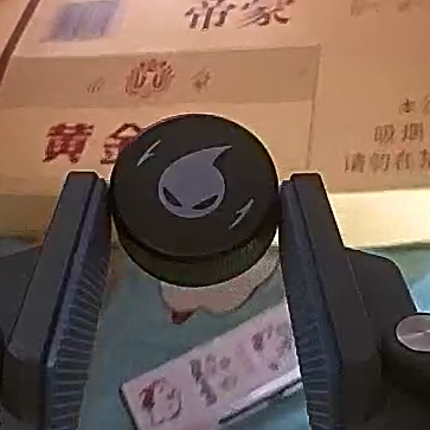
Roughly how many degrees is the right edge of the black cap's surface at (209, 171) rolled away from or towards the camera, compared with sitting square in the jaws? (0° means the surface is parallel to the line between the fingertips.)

11° towards

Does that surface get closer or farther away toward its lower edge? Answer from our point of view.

closer

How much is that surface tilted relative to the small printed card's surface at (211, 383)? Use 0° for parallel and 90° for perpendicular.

16°

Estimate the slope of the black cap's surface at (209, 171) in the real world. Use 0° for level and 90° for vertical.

16°

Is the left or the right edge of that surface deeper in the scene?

left

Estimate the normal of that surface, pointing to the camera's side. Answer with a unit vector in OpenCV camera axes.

(-0.16, -0.33, -0.93)

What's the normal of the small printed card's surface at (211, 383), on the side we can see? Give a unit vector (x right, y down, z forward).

(-0.29, -0.54, -0.79)

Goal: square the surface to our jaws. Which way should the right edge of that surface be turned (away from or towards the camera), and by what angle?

turn it 18° away from the camera

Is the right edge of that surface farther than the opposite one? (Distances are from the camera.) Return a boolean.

false

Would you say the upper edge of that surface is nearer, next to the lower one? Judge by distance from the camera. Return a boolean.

false

